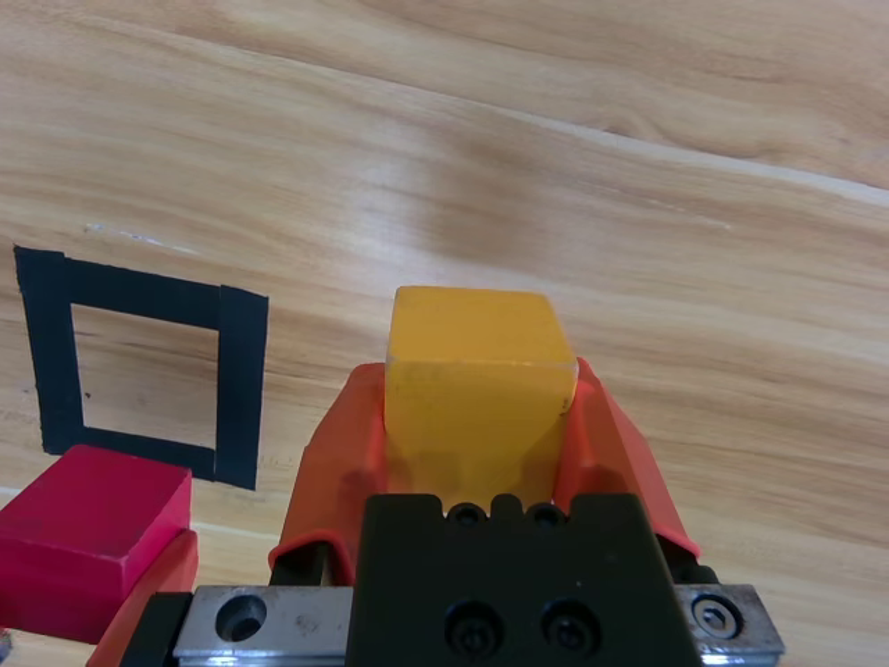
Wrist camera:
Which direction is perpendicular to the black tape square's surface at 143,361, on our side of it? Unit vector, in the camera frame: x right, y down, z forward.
(-0.04, 0.41, -0.91)
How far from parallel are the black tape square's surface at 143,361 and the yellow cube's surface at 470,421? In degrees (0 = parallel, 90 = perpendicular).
4 deg
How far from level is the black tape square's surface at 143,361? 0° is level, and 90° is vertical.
0 deg
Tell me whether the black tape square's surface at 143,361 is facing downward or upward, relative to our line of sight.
Downward
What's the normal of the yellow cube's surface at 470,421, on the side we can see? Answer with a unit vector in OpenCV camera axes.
(0.03, 0.43, -0.90)
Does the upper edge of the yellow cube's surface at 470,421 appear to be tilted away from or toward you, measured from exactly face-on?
Toward me
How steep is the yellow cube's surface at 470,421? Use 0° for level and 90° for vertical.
4 deg
